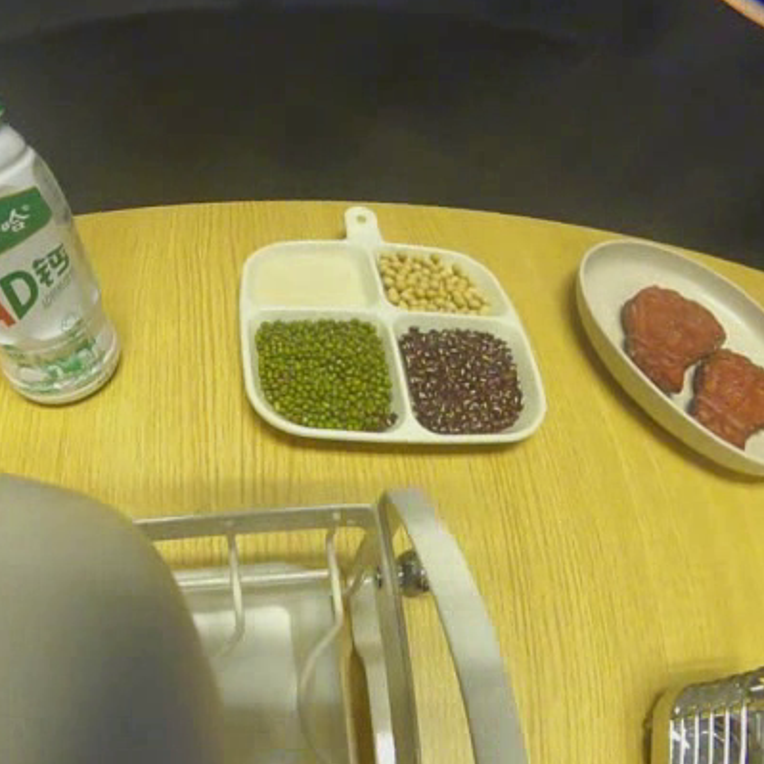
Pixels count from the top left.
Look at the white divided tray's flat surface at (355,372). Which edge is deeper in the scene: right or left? Right.
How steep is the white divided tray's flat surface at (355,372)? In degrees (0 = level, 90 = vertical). 1°.
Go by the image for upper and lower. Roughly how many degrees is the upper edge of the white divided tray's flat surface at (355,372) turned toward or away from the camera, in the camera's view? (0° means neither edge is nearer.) 39° away.
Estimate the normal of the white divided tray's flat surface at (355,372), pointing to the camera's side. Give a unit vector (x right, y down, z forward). x=0.19, y=-0.60, z=-0.78
